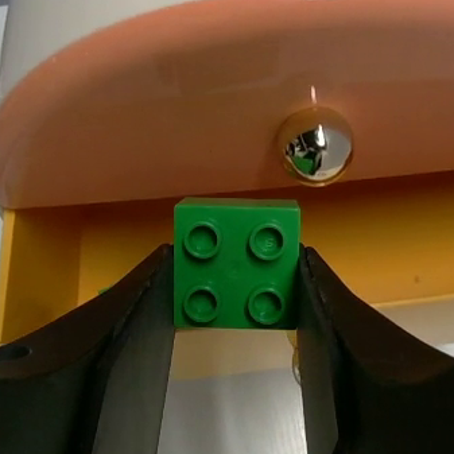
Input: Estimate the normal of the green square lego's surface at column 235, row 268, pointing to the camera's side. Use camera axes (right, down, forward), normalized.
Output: [-0.07, 0.04, -1.00]
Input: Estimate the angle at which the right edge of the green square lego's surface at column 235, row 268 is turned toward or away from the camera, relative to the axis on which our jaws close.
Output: 0°
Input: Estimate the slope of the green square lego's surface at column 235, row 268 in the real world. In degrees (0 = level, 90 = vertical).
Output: 26°
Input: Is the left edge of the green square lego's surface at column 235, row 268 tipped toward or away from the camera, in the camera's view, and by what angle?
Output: 3° away
